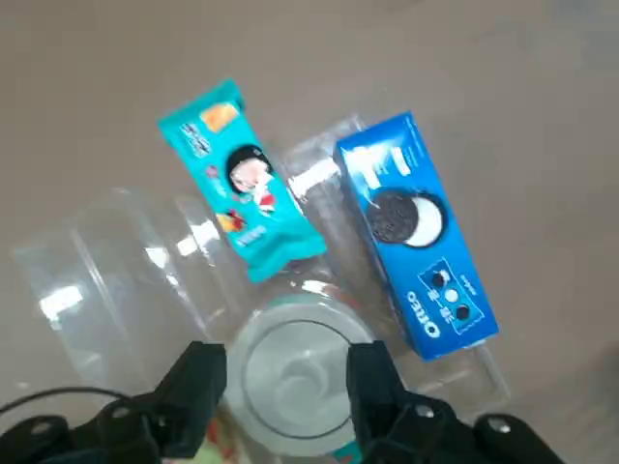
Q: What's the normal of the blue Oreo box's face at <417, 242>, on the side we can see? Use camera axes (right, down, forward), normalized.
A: (-0.03, 0.00, -1.00)
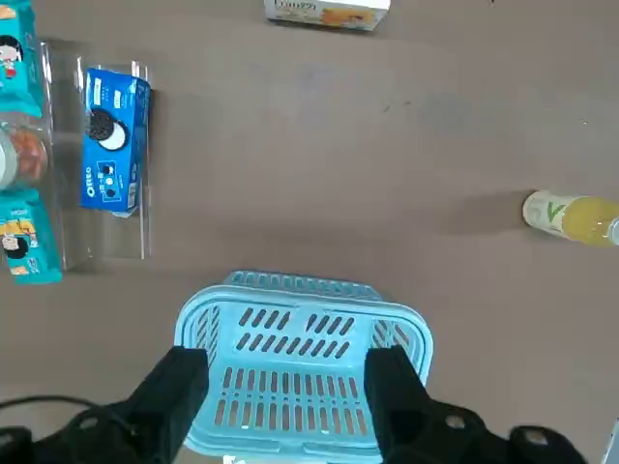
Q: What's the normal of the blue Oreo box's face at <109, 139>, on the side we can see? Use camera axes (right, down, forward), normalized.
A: (0.06, 0.22, -0.97)
